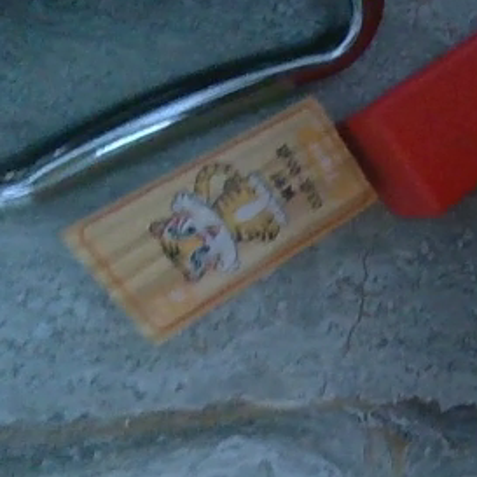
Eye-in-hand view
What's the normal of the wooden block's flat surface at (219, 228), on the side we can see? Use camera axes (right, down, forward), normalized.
[0.17, 0.01, -0.99]
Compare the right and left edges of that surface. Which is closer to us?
Left.
